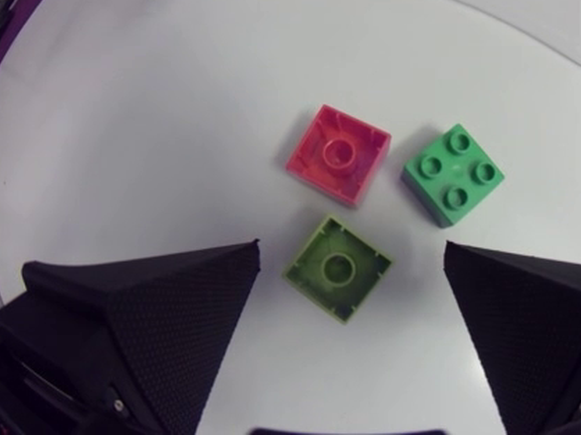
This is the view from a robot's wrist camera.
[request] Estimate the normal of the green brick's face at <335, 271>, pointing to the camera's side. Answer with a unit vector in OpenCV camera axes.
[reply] [-0.24, -0.20, -0.95]
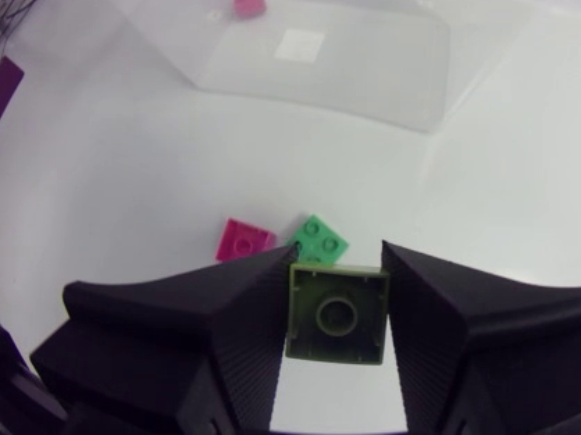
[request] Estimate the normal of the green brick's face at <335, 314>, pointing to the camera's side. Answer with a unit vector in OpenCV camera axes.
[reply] [-0.24, 0.06, -0.97]
